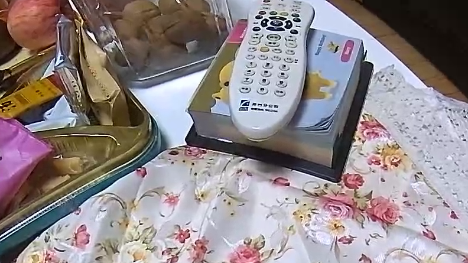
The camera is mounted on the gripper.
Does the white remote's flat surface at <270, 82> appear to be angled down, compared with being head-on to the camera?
no

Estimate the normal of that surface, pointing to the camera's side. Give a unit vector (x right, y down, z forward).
x=-0.11, y=-0.67, z=-0.73

